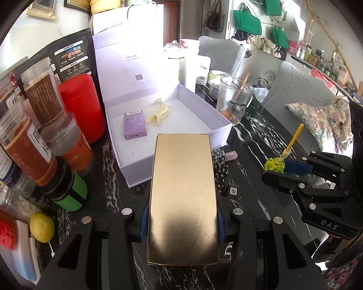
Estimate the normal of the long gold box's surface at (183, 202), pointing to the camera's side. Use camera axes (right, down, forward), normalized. [0.03, -0.55, -0.83]
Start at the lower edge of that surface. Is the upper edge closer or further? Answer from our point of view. Further
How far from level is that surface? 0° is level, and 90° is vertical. 9°
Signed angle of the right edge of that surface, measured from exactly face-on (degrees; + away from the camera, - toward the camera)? 3
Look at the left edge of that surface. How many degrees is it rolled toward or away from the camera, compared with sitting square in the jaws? 1° toward
